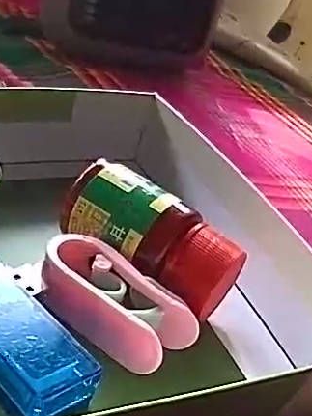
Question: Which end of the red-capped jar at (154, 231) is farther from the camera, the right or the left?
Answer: the left end

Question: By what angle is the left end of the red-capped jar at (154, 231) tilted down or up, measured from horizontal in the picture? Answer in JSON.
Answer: {"direction": "up", "degrees": 36}

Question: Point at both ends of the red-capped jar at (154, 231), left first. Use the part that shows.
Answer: (76, 176) and (230, 289)

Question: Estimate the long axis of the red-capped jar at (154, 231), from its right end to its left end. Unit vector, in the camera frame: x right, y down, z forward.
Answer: (-0.79, -0.56, 0.25)

